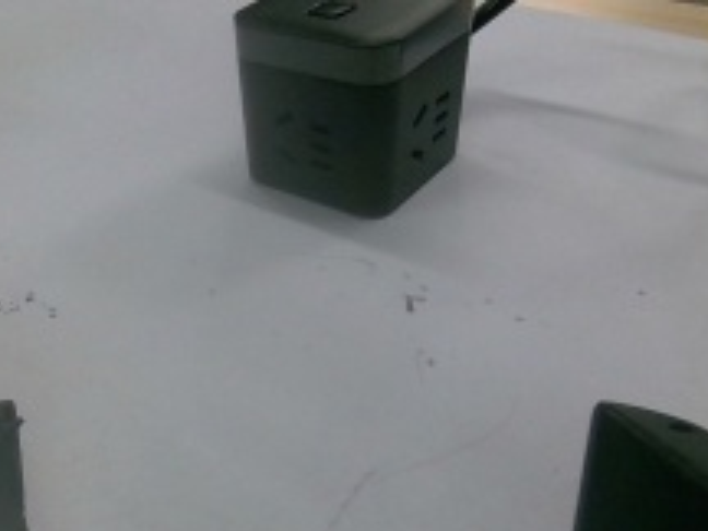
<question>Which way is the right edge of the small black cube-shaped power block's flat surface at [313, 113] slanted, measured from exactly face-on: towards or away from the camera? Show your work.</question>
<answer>Normal (right, down, forward): [-0.53, 0.50, -0.68]
Result: Towards</answer>
